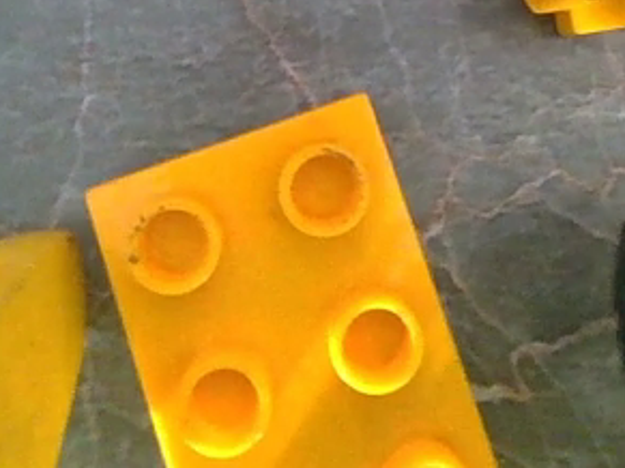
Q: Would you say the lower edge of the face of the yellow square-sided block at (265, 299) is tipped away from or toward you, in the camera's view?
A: away
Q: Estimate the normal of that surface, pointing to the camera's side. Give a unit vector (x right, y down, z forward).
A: [0.01, 0.14, -0.99]
